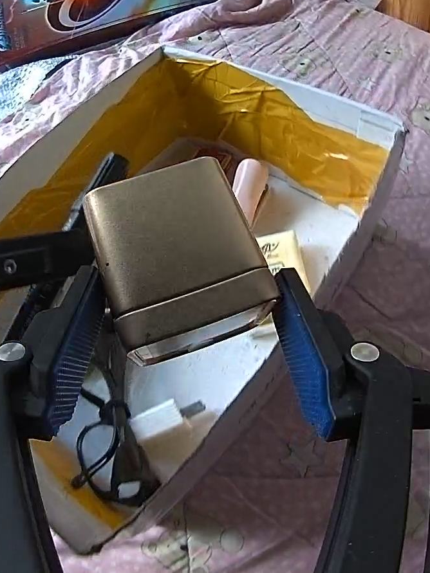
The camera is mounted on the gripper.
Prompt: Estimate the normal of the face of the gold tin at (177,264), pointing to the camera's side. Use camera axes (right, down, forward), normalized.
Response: [-0.01, -0.28, -0.96]

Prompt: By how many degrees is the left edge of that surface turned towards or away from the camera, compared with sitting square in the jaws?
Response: 4° away from the camera

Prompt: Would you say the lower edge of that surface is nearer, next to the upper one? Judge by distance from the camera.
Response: Yes

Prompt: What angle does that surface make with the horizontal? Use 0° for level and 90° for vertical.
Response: 9°

